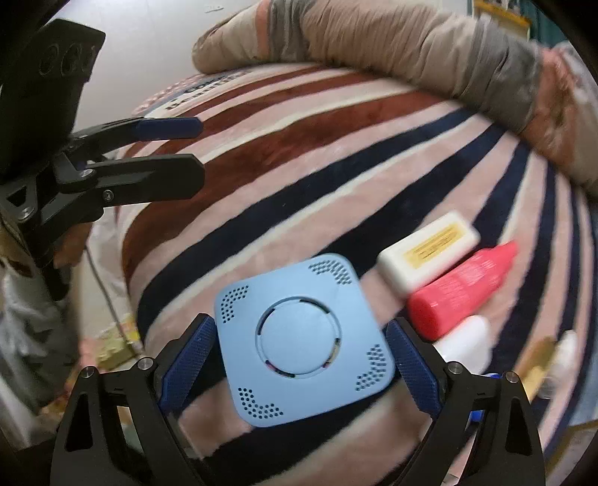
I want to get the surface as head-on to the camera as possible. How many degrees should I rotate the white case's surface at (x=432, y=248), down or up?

turn it 37 degrees down

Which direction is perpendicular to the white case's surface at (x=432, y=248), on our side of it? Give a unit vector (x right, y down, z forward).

[-0.13, -0.58, -0.80]

